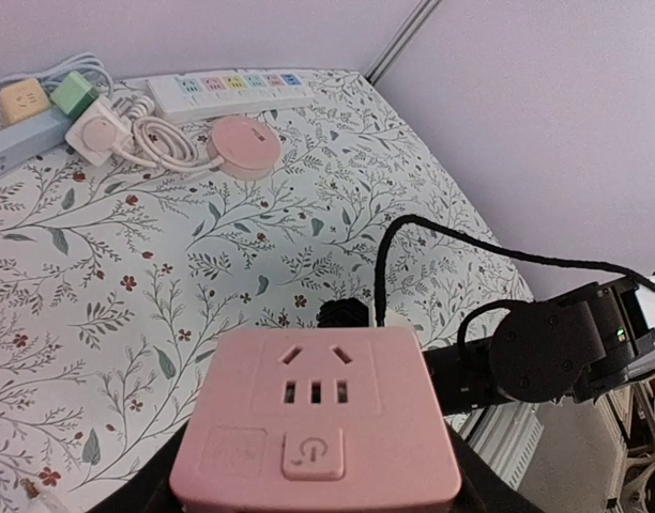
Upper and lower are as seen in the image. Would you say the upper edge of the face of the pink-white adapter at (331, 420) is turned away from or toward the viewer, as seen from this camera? Away from the viewer
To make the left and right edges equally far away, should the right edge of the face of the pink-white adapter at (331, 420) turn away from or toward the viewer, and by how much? Turn it toward the viewer by 4 deg
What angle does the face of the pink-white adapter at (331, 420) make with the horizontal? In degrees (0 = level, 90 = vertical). 38 deg
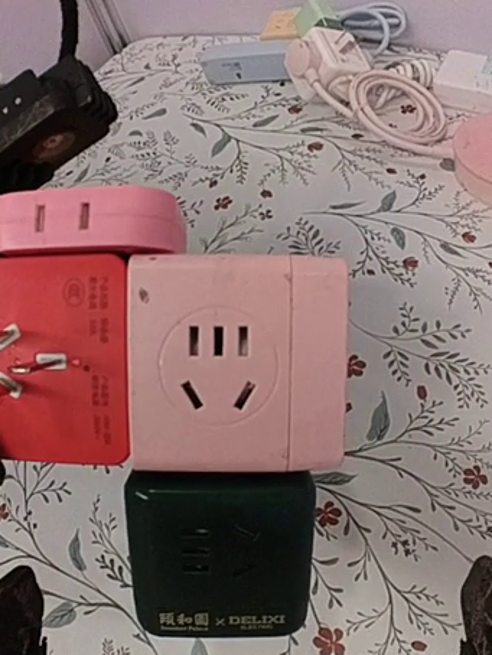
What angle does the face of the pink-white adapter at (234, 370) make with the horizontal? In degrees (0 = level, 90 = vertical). 38 deg
